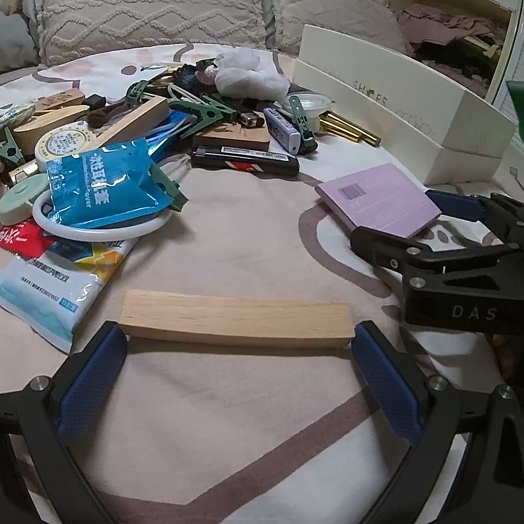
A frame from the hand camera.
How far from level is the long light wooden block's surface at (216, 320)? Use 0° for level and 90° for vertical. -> 5°.
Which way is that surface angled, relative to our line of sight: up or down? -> Up.
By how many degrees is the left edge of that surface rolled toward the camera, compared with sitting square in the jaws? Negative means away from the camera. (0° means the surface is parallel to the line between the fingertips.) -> 1
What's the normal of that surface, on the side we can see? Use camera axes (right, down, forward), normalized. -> x=0.11, y=-0.60, z=-0.79
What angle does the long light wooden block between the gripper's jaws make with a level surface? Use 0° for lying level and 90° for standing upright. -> 2°.
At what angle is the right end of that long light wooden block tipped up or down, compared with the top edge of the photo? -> 4° down.
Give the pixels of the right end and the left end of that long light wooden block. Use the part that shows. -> (354, 326) and (120, 309)
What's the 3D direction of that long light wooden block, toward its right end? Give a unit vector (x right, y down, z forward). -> x=0.99, y=0.07, z=0.09
